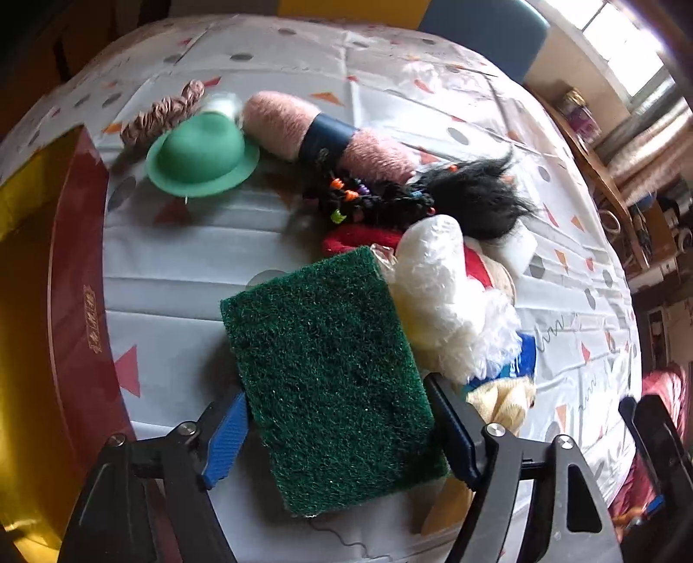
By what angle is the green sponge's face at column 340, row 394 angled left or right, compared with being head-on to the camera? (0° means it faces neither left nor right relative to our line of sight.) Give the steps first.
Normal (right, down, forward): (-0.04, -0.28, -0.96)
Result: left by 4°
